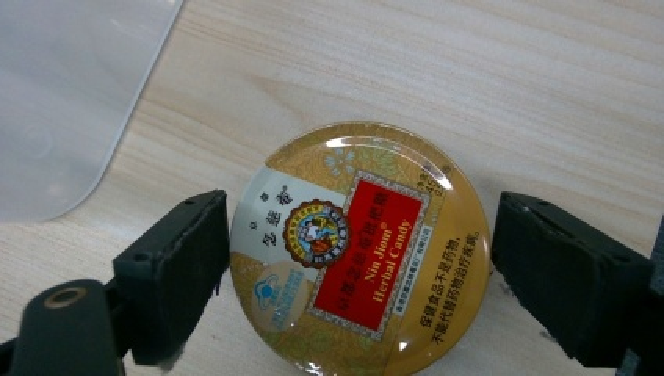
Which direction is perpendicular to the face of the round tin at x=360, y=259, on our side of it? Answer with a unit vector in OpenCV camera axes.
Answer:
(-0.04, -0.10, -0.99)
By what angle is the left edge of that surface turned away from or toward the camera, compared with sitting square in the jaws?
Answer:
Away from the camera by 3°.
